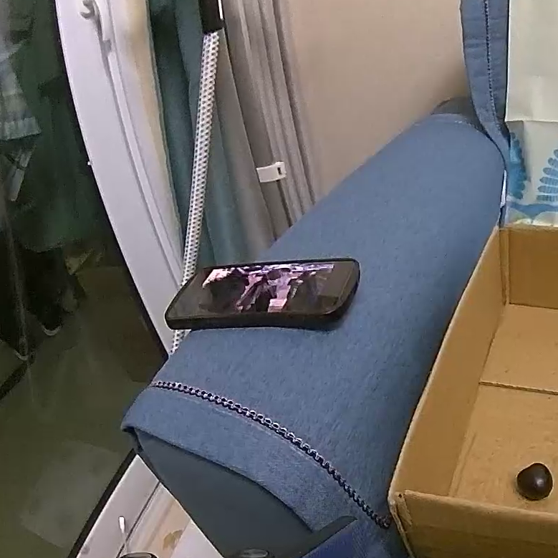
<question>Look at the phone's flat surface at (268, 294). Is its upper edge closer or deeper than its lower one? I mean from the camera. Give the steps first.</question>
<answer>Normal (right, down, forward): x=-0.24, y=-0.83, z=-0.51
Result: Deeper</answer>
